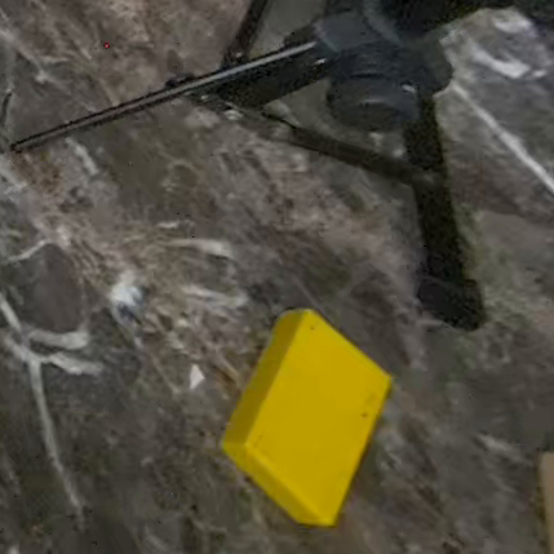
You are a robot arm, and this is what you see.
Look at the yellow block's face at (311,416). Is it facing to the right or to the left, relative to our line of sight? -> right
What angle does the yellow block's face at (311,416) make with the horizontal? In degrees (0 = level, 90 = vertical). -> 3 degrees
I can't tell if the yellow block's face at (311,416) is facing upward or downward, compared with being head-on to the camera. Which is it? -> up
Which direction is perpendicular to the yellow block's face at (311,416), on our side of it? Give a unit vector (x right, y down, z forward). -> [0.60, -0.24, -0.76]
